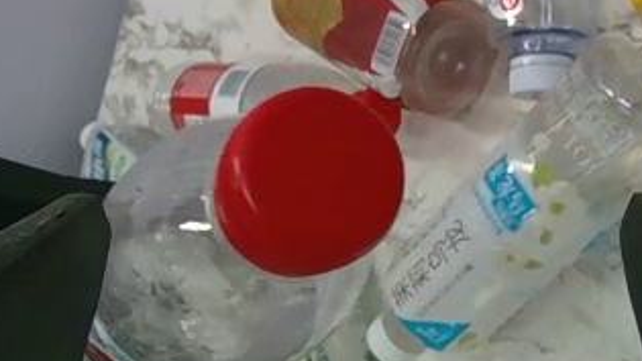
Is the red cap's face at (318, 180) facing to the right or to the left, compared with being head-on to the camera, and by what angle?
to the right by 12 degrees
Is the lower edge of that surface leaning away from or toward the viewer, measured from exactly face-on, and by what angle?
toward the viewer by 9 degrees
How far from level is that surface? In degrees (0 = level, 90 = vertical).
63 degrees
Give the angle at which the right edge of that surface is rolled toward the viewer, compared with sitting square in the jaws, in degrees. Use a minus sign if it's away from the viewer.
-17
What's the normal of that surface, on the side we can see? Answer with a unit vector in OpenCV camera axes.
(0.21, -0.16, -0.96)
